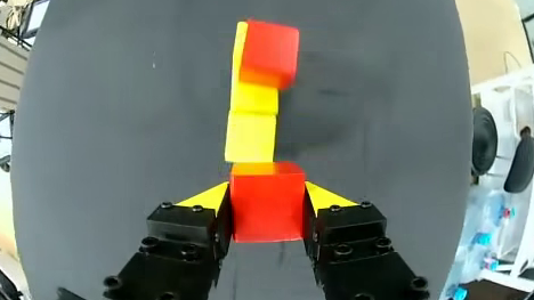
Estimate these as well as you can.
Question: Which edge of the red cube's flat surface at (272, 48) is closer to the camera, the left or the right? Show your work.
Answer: Normal (right, down, forward): (0.12, 0.00, -0.99)
Result: Left

